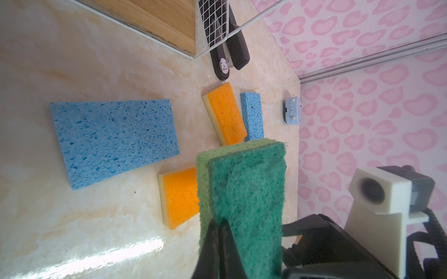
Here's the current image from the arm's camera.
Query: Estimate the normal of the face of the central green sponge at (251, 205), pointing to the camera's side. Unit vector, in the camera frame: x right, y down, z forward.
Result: (0.61, 0.11, -0.78)
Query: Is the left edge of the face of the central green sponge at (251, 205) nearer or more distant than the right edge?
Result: nearer
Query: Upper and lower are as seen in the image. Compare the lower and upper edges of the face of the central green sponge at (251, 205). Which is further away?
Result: lower
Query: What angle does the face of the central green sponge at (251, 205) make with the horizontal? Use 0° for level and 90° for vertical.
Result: 14°
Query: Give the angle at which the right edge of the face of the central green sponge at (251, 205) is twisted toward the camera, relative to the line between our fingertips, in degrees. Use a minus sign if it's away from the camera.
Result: -35
